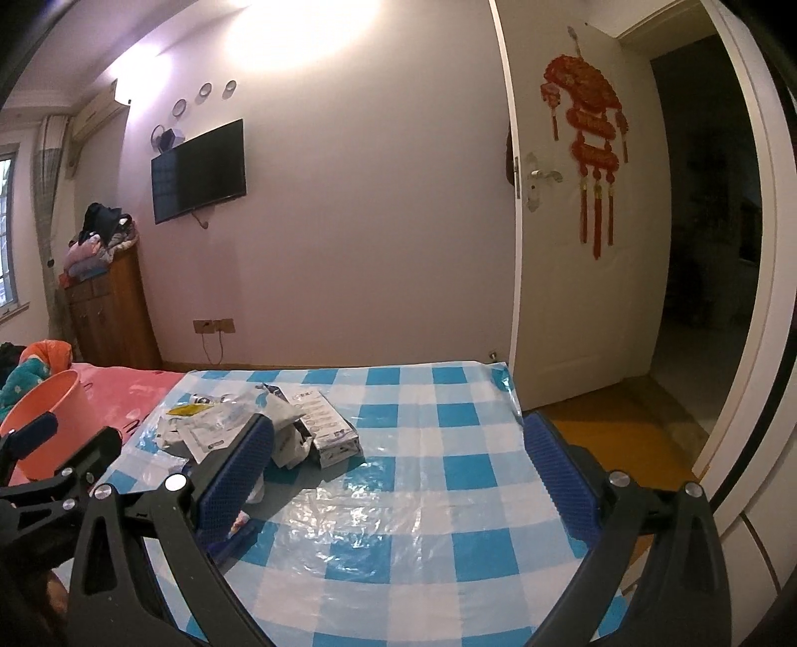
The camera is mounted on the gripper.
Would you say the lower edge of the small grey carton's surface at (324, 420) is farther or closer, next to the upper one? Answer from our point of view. closer
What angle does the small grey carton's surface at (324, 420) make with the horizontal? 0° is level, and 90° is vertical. 8 degrees
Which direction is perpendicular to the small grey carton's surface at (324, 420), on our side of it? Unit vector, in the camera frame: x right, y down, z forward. x=0.08, y=-0.95, z=-0.29
